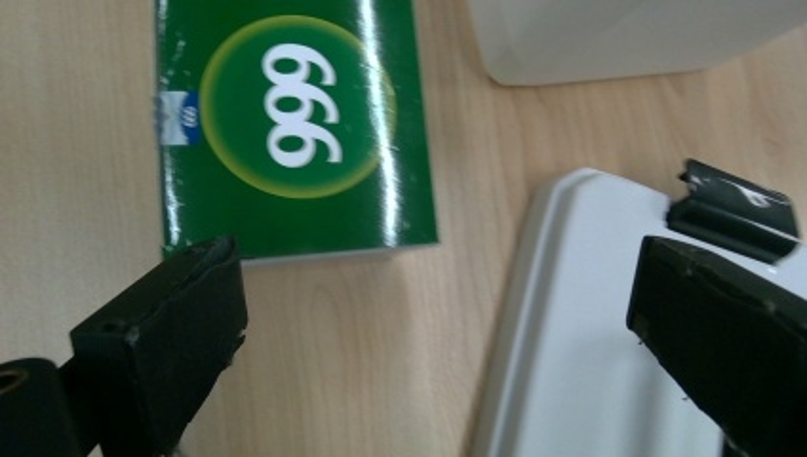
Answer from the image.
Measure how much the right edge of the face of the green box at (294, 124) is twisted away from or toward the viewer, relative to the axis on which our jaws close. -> away from the viewer by 10°
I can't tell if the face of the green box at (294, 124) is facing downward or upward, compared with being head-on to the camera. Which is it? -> upward
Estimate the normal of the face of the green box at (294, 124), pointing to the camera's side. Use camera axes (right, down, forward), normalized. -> (0.19, -0.11, -0.98)
